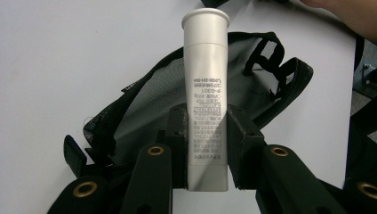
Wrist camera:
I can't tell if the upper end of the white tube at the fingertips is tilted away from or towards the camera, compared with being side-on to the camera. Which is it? Away.
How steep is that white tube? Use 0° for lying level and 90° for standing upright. 18°.
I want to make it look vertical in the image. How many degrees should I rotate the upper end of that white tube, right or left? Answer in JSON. {"turn": "right", "degrees": 1}
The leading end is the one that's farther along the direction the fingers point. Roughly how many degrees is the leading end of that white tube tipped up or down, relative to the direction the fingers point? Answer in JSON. {"direction": "up", "degrees": 65}
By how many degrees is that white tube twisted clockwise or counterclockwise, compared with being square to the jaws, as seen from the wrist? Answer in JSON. {"direction": "none", "degrees": 0}
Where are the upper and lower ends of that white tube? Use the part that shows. [204, 8] and [207, 191]
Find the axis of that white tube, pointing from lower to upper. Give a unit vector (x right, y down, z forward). (0.00, -0.99, 0.12)
